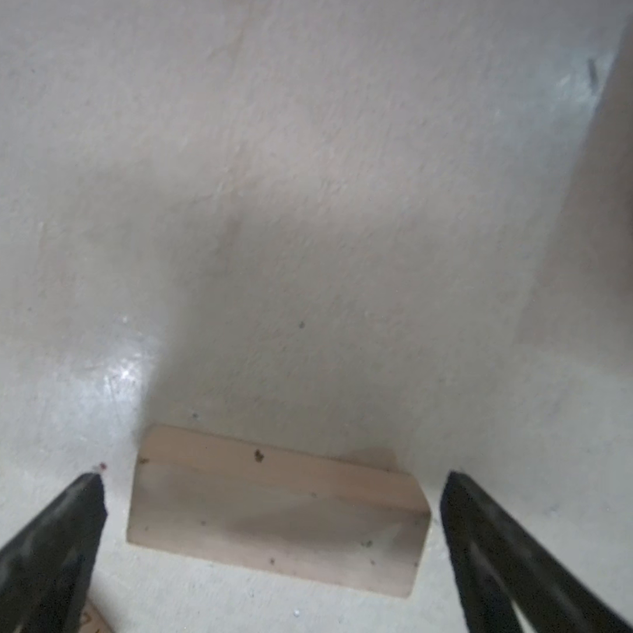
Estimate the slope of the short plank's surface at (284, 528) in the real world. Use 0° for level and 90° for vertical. 2 deg
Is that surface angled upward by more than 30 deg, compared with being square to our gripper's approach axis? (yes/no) no
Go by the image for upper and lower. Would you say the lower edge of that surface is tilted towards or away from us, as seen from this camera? away
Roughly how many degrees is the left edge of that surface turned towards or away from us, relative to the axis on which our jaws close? 0 deg
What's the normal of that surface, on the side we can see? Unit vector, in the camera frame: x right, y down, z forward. x=0.11, y=0.25, z=-0.96
